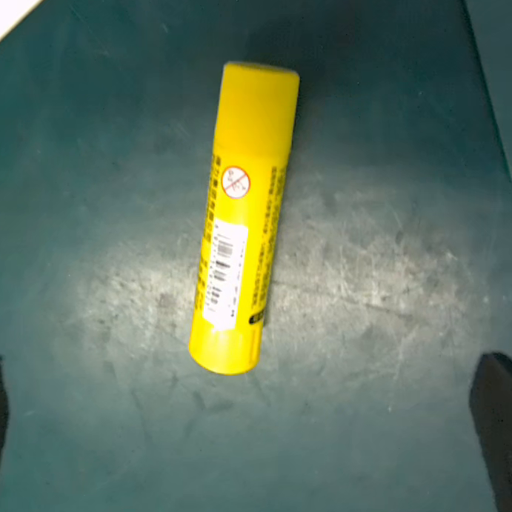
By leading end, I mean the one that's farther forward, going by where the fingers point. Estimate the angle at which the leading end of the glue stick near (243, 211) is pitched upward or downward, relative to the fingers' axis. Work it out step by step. Ends: upper (264, 65); lower (220, 373)
Axis, lower to upper (right, down, forward): (0.16, -0.92, -0.36)
Fingers: (-0.03, -0.67, 0.74)
Result: Up by 70 deg
